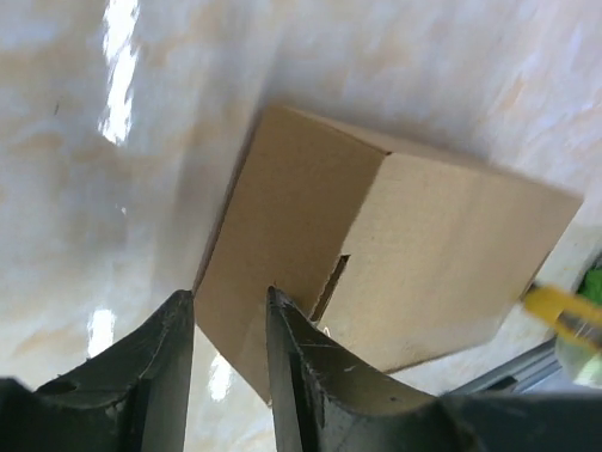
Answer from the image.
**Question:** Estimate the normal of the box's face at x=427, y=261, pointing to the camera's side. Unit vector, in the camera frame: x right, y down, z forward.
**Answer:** x=0.66, y=0.44, z=-0.61

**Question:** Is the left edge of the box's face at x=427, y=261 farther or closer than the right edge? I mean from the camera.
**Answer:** Closer.

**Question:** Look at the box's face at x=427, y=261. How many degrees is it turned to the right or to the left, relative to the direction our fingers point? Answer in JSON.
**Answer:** {"direction": "right", "degrees": 35}

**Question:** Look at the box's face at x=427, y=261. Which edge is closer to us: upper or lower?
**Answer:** Upper.

